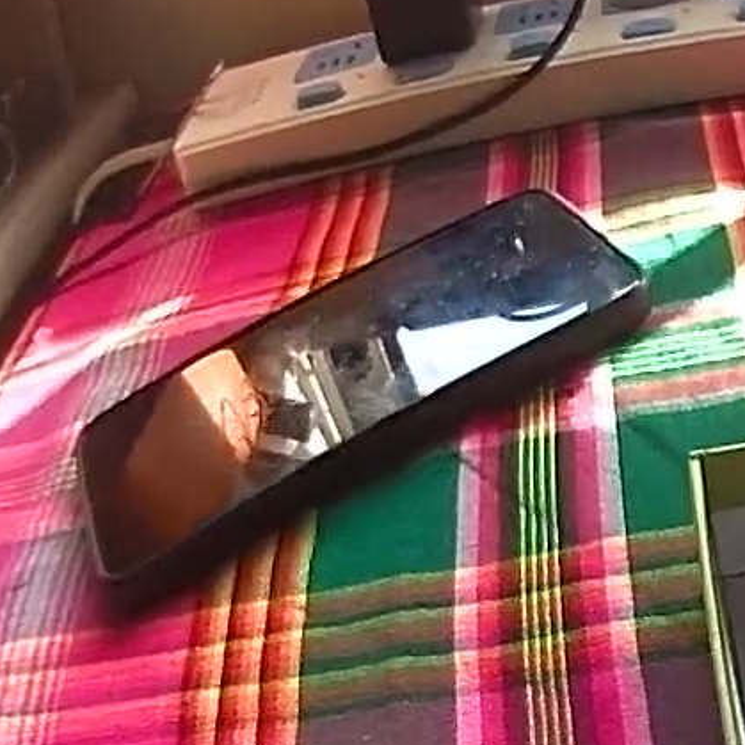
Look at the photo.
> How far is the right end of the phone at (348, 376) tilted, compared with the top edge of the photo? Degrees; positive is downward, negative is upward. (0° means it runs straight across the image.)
-29
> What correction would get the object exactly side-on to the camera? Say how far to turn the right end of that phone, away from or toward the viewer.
Turn it 5° toward the viewer.
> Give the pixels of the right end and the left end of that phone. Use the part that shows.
(627, 235) and (83, 536)
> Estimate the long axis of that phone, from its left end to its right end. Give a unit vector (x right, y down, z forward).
(0.89, -0.45, 0.10)
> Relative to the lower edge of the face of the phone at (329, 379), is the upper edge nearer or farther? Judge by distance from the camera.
Farther.
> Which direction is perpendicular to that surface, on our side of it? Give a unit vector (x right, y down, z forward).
(-0.32, -0.75, -0.57)
